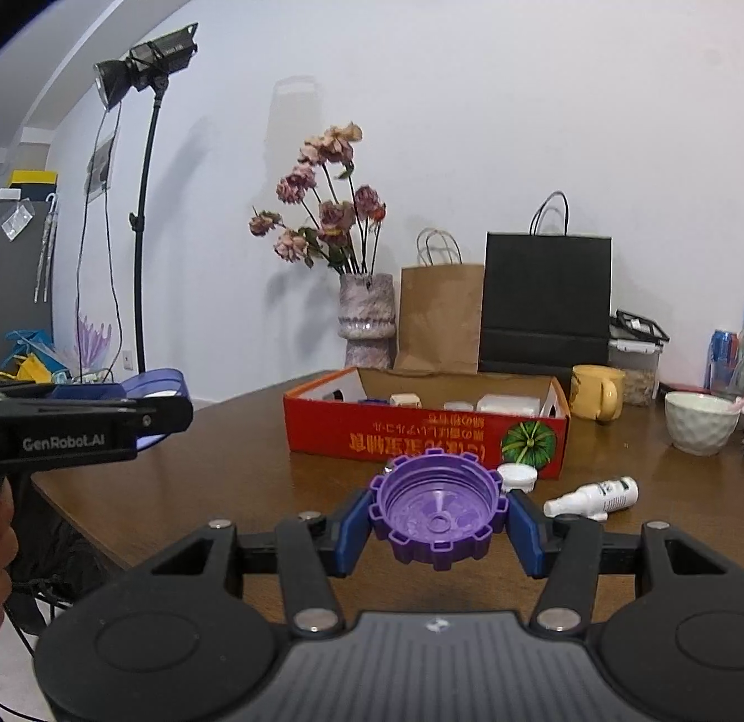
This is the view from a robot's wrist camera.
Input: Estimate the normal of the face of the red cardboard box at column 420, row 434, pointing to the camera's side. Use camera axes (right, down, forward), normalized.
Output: x=-0.35, y=0.19, z=-0.92
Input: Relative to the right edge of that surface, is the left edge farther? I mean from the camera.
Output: Yep
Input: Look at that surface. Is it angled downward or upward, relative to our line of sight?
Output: Downward
